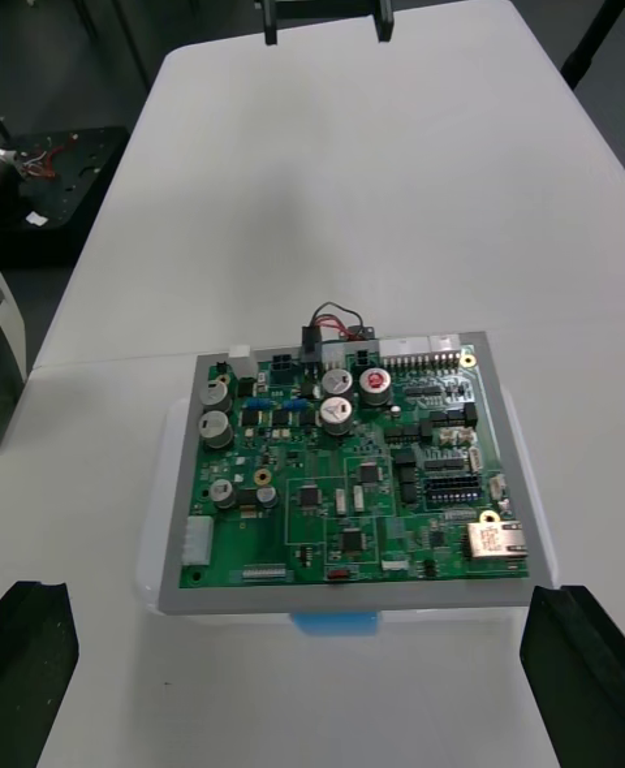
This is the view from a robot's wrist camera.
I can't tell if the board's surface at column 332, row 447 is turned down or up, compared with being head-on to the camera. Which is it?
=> up
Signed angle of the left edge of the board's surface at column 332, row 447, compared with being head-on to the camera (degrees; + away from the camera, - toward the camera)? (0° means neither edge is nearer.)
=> 7
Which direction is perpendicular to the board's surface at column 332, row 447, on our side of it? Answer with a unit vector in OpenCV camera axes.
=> (-0.14, -0.54, -0.83)
